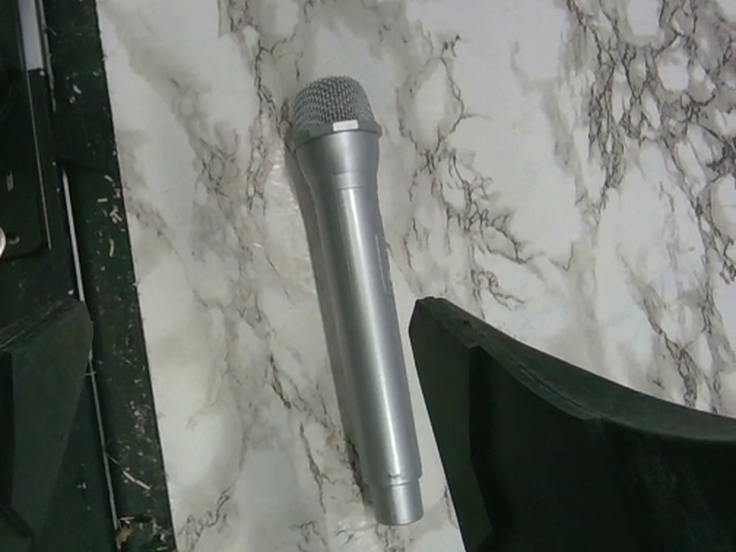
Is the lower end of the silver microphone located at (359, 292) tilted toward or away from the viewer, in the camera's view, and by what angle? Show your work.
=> Ends: lower (400, 524); upper (321, 79)
Axis, upper to lower (right, down, forward): (0.17, 0.99, 0.01)
Result: away by 2°
